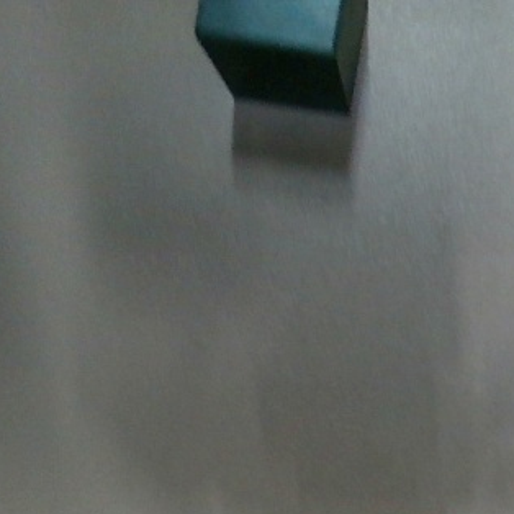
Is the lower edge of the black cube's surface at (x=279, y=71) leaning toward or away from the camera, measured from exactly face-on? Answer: Away.
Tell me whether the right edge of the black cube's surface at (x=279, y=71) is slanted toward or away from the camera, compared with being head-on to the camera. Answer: Toward.
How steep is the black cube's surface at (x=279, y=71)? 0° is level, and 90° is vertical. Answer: 87 degrees.
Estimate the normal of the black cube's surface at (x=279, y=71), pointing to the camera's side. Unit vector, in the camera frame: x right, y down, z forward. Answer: x=-0.15, y=0.98, z=-0.12
